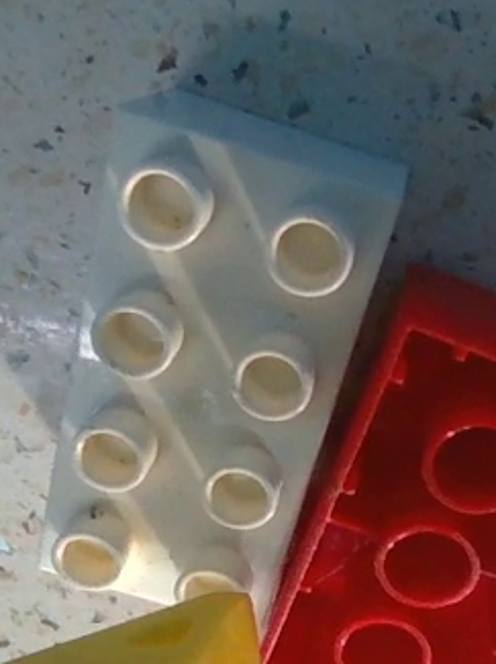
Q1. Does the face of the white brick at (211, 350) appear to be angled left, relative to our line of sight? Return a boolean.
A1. true

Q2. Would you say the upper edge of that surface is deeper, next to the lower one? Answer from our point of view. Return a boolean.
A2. false

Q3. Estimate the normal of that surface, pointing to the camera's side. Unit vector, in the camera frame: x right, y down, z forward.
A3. x=-0.21, y=0.38, z=-0.90

